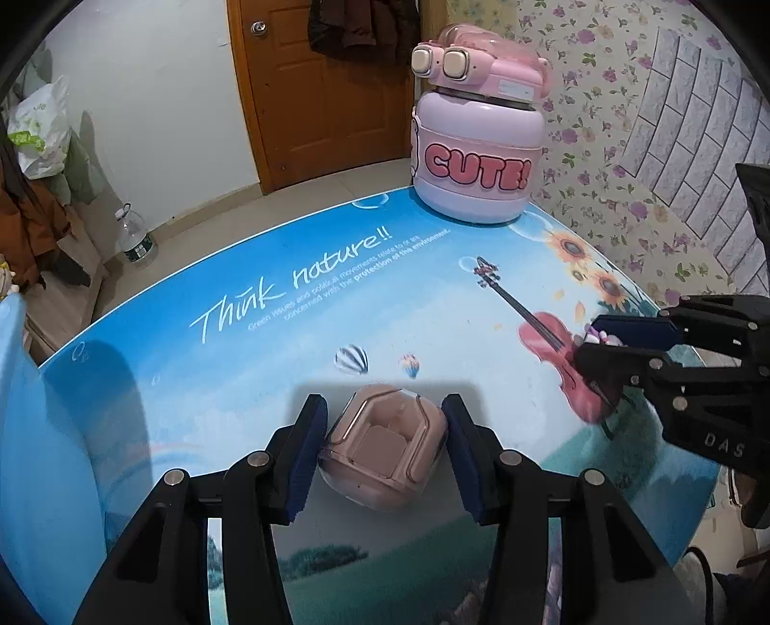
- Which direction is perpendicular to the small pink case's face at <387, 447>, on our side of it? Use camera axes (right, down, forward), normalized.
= [0.05, -0.66, -0.75]
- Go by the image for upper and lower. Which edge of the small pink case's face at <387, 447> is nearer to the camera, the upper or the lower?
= Lower
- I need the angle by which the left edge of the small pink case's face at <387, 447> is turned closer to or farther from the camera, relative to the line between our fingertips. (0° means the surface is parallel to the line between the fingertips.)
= Closer by 2 degrees
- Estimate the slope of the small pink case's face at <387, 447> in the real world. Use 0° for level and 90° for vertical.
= 4 degrees
